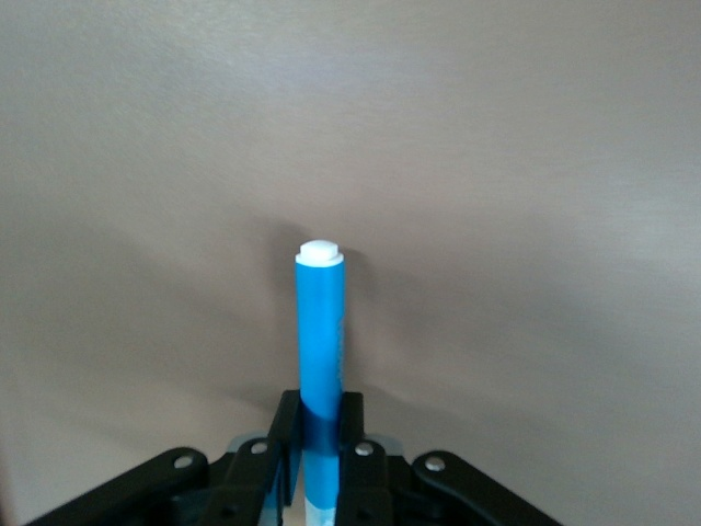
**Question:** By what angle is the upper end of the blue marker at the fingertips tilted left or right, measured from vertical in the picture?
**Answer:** 0 deg

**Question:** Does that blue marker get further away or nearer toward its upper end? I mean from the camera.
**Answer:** nearer

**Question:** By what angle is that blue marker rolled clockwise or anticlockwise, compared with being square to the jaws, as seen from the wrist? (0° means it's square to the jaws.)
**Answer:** 2 deg clockwise

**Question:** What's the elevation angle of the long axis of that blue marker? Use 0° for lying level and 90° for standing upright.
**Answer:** 3 deg

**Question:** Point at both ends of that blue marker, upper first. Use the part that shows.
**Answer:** (x=321, y=240) and (x=322, y=525)

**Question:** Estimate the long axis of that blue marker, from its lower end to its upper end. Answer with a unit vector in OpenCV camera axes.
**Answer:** (0.02, -0.95, -0.30)

